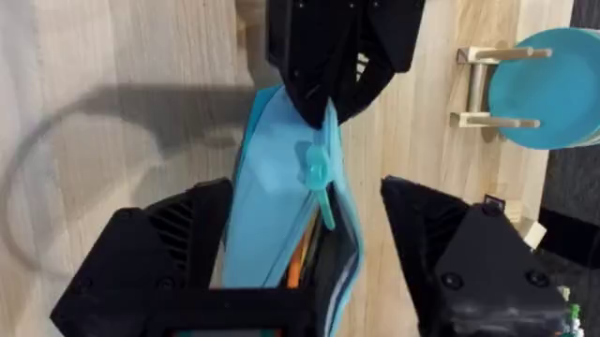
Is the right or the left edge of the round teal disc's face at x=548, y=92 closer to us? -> the right edge
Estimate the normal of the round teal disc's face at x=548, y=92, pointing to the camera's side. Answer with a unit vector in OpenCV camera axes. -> x=-0.88, y=0.06, z=-0.48
